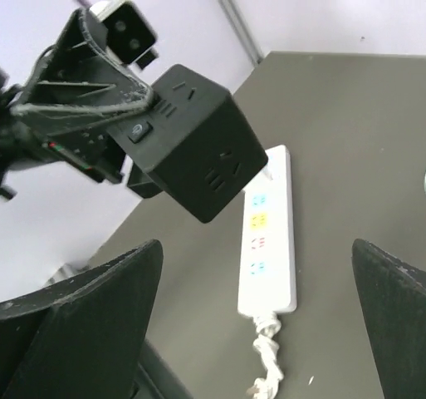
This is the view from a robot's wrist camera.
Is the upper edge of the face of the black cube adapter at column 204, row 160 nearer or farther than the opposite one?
Nearer.

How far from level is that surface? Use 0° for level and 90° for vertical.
82 deg.

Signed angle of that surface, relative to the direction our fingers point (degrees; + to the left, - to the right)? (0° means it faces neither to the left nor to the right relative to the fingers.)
-41

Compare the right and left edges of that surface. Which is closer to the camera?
Left.

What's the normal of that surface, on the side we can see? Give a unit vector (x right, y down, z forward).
[0.55, 0.49, -0.67]

